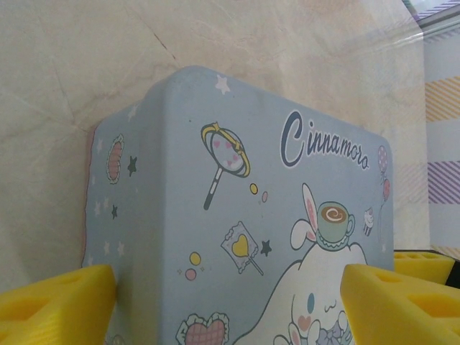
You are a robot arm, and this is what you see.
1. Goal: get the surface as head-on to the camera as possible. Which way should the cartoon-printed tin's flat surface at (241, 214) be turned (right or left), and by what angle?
Turn it left by 44 degrees
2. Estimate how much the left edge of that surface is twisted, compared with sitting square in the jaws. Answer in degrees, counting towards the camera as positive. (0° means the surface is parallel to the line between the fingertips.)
41
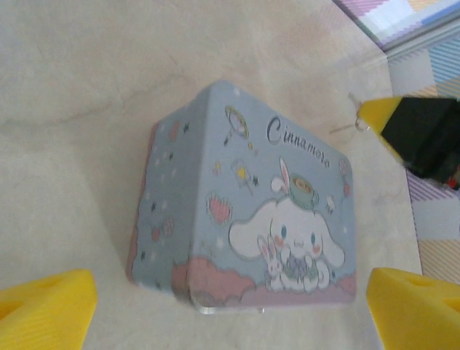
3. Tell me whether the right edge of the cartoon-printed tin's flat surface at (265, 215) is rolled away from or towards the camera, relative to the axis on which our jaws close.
Away from the camera
